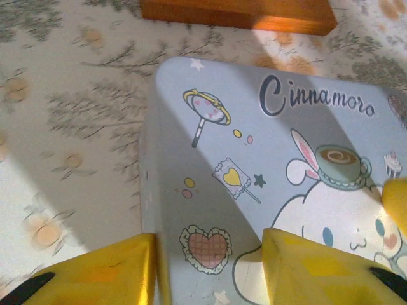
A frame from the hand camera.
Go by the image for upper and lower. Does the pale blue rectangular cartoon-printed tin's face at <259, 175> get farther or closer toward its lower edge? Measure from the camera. Closer
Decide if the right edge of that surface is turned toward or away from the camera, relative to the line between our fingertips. Away from the camera
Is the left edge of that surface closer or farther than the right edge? Closer
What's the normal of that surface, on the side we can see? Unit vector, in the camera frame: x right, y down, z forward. [0.34, -0.30, -0.89]
